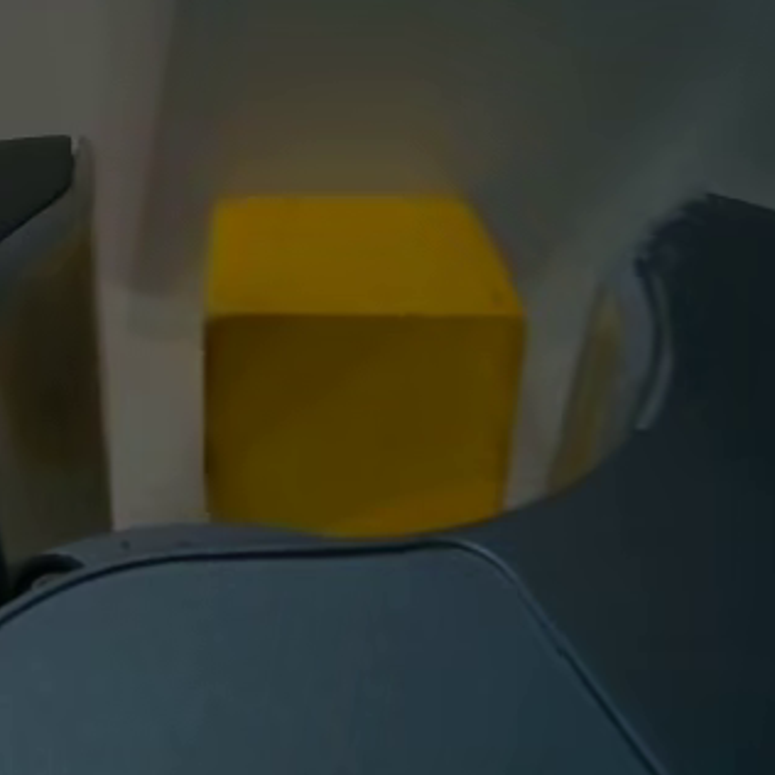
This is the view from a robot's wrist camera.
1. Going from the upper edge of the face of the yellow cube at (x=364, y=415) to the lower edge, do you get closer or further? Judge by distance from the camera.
Further.
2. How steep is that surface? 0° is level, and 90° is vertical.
5°.
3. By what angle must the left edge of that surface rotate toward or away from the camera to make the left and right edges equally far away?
Turn it 8° away from the camera.
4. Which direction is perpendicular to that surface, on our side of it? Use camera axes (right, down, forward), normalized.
[0.15, 0.48, -0.87]
